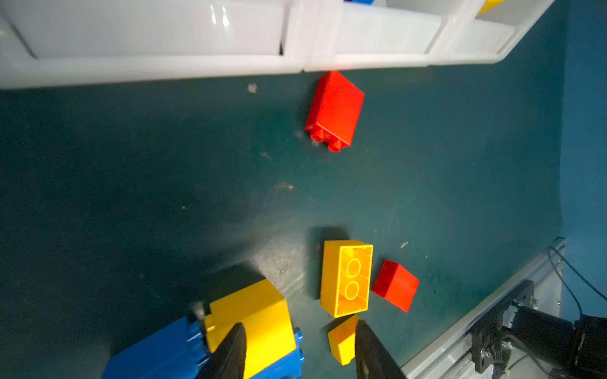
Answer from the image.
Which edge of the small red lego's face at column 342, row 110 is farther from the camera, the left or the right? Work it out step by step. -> Normal (right, down, forward): (0.46, 0.04, -0.88)
Result: right
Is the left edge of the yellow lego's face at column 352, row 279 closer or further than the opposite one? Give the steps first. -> Normal (right, down, forward): (0.39, 0.01, -0.92)
Result: closer
